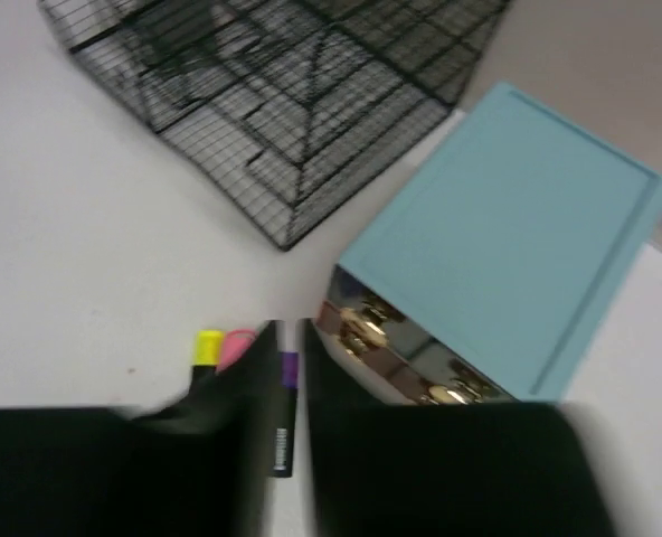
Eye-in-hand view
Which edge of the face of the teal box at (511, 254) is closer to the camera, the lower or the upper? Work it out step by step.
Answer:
Normal (right, down, forward): (0.10, -0.41, -0.91)
Result: lower
